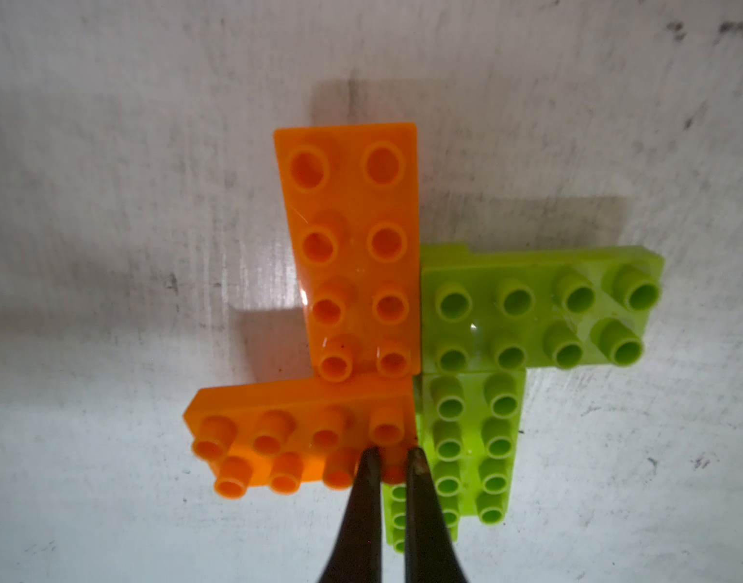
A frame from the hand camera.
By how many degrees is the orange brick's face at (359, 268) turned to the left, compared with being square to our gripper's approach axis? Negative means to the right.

-3

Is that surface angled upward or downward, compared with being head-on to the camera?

downward

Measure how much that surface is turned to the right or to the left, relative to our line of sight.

to the left by 2°

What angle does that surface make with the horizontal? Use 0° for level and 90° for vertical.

2°

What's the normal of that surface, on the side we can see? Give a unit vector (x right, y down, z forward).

[-0.01, 0.42, -0.91]

